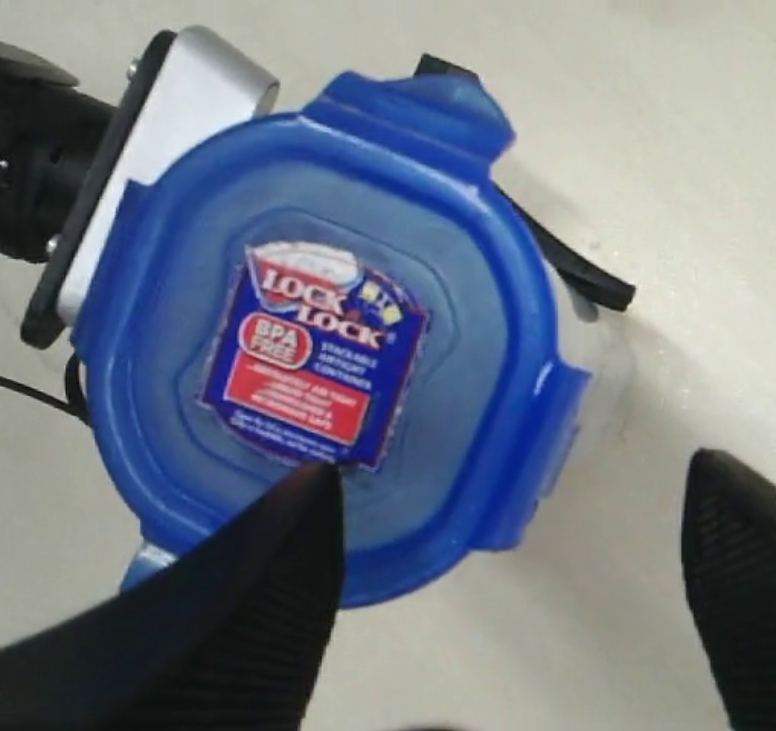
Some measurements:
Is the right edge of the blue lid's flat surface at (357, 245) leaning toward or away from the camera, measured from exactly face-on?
Toward.

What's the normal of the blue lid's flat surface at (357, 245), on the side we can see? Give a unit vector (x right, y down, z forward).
x=-0.35, y=-0.02, z=-0.94

